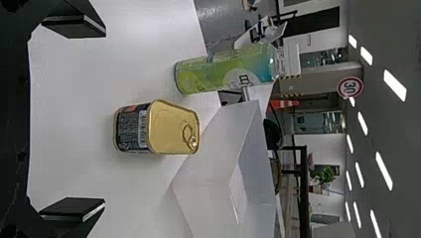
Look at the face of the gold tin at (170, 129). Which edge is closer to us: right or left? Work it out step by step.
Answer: Normal (right, down, forward): x=0.91, y=-0.07, z=-0.42
Result: The left edge
